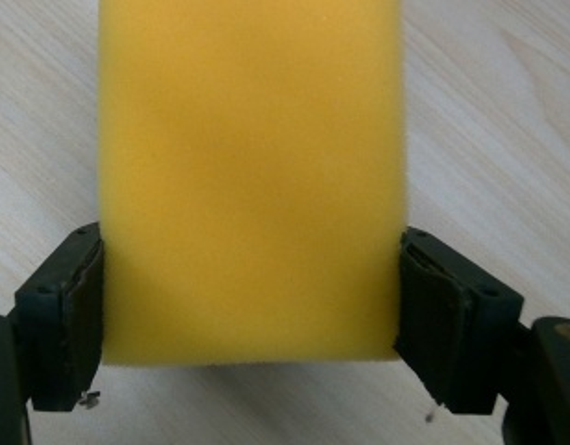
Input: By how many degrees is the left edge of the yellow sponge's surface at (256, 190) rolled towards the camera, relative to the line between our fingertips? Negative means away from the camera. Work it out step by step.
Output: Normal (right, down, forward): x=0.16, y=0.01, z=-0.99
Line between the fingertips: x=0.98, y=0.01, z=0.18
Result: -2
